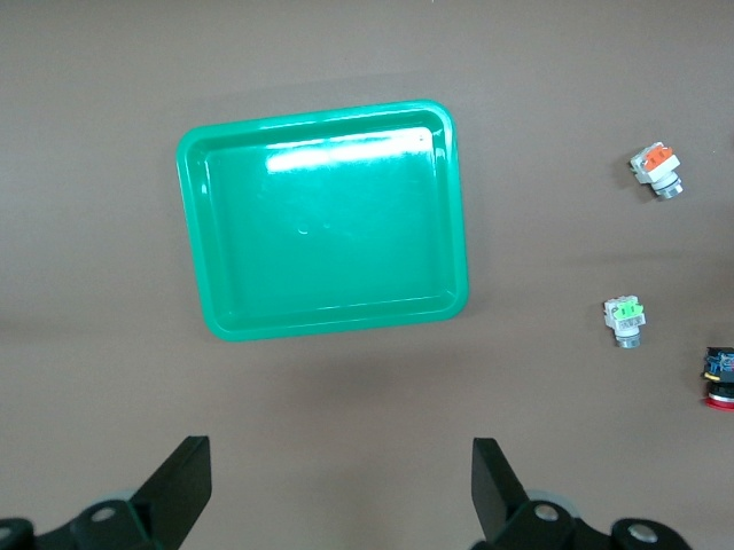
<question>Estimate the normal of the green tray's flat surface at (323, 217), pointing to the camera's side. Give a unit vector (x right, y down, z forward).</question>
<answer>x=-0.02, y=0.16, z=-0.99</answer>
